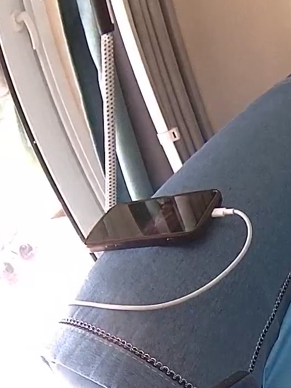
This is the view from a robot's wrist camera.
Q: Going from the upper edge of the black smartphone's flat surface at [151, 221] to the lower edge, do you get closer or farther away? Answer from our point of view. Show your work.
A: Normal (right, down, forward): (-0.42, -0.82, -0.39)
Result: Closer
